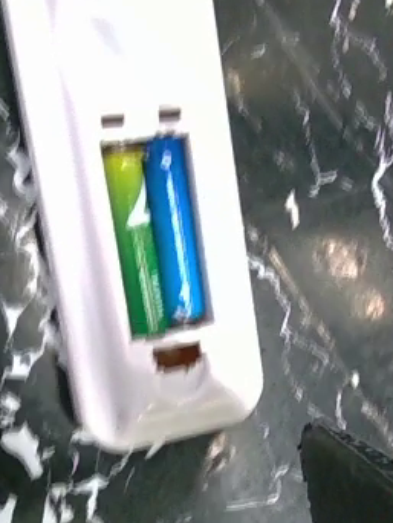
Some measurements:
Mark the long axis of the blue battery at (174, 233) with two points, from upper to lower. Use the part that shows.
(159, 138) and (188, 323)
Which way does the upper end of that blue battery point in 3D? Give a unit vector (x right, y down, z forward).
(-0.16, -0.99, -0.01)
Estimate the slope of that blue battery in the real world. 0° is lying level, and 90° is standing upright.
2 deg
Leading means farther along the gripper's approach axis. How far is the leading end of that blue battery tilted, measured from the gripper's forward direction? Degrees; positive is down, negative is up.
-49
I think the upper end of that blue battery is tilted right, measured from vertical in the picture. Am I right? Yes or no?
no
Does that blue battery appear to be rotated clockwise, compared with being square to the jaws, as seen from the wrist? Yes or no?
no
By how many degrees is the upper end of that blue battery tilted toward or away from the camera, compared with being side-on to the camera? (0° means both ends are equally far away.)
3 deg away
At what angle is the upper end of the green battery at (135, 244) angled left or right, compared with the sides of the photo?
9 deg left
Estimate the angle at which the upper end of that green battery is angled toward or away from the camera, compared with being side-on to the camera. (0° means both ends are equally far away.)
3 deg away
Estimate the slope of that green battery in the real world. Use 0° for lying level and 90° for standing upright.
3 deg
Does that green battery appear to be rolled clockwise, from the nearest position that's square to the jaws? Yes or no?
no
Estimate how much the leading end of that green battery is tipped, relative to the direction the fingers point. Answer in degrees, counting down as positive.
-48
